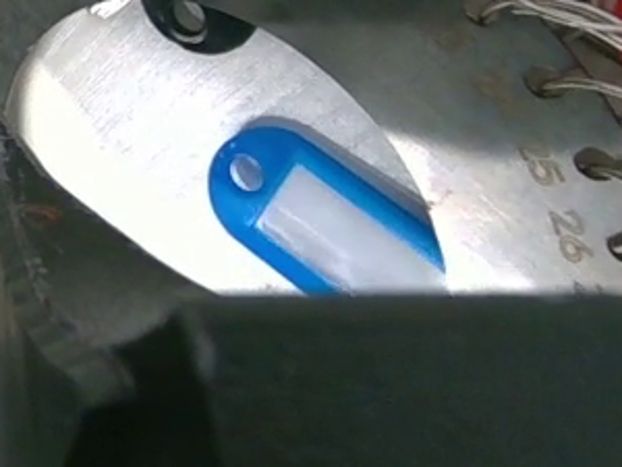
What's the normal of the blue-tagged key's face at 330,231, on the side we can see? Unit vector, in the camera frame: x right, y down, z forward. (-0.36, 0.28, -0.89)
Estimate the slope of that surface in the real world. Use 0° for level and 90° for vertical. 15 degrees
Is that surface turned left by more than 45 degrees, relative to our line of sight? no
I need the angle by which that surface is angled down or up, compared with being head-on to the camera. 17 degrees down
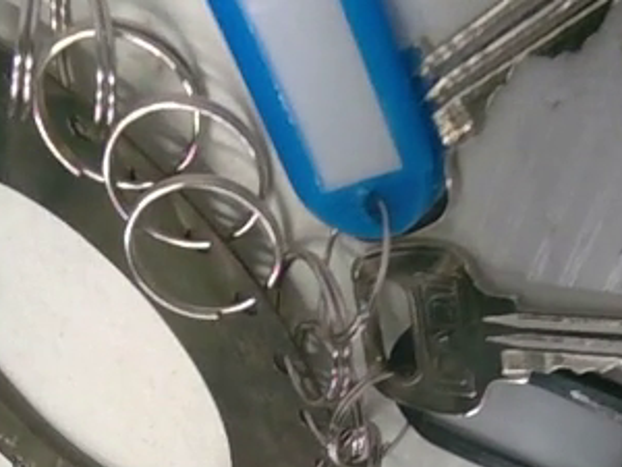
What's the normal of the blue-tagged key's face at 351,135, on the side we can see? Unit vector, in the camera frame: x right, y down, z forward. (-0.55, 0.46, -0.70)
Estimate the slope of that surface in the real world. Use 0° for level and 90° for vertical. 4 degrees
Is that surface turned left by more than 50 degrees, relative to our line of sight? no
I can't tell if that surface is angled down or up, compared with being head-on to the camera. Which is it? down
